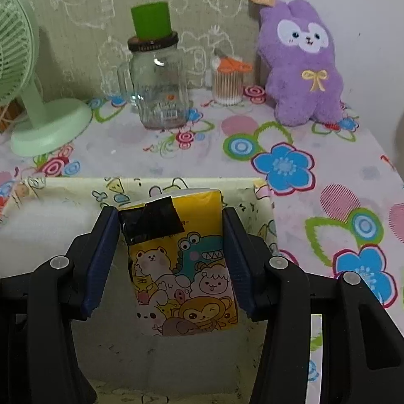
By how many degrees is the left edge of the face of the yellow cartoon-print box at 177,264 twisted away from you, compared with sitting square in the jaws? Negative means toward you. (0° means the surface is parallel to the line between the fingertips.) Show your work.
Normal (right, down, forward): (-0.04, 0.10, -0.99)
Line between the fingertips: (0.99, -0.01, 0.13)
Result: 10
